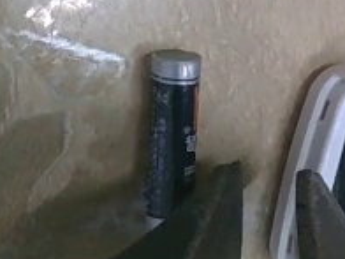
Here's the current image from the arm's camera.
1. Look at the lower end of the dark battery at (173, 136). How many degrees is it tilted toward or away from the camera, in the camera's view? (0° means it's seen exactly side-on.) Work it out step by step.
Ends: lower (167, 223); upper (178, 51)
Axis, upper to lower (right, down, forward): (-0.05, 0.93, 0.36)
Result: Away from the camera by 22 deg
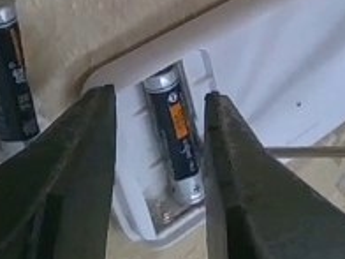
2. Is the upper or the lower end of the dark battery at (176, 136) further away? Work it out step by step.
Ends: upper (159, 69); lower (193, 204)
Axis, lower to upper (right, down, forward): (-0.21, -0.81, -0.54)
Result: The lower end
